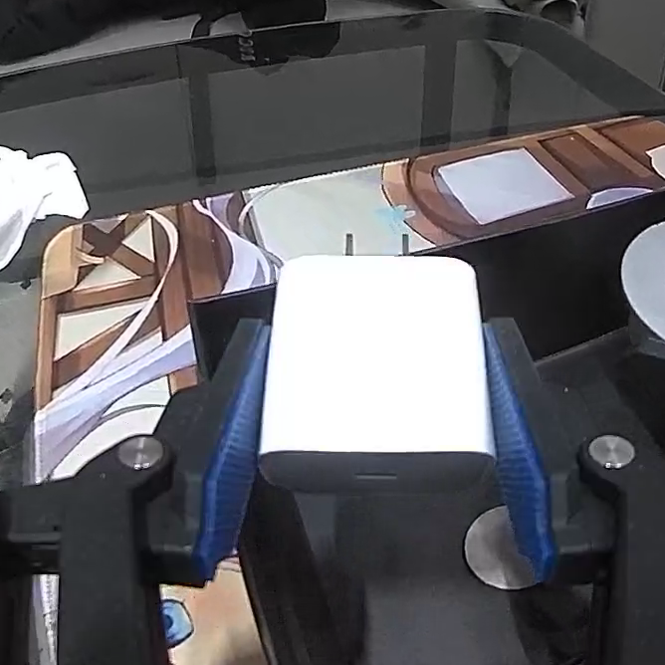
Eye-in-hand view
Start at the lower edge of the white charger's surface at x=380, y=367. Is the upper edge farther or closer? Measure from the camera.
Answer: farther
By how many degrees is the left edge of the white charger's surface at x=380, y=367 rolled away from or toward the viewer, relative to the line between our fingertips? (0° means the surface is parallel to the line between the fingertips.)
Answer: 0°
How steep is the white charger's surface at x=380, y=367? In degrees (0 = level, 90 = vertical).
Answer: 10°
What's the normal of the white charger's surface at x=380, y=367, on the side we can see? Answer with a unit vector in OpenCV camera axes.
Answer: x=-0.05, y=-0.54, z=-0.84
